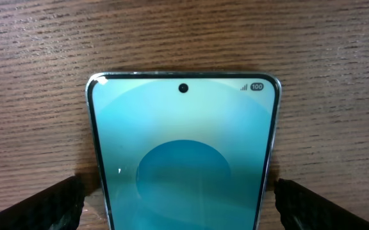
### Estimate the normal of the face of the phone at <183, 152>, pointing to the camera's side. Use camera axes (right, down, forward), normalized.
x=0.03, y=0.34, z=-0.94

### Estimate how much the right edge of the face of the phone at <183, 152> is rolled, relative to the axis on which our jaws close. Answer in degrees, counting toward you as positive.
-2

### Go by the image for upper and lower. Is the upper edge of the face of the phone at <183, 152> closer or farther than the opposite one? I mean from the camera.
closer

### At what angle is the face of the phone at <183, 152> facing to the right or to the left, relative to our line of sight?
2 deg right

